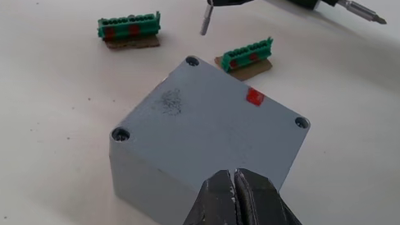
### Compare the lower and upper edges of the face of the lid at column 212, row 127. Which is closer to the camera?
Lower

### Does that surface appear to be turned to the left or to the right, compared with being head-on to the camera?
Right

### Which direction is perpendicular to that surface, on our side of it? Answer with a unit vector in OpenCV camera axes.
(0.21, -0.64, -0.74)

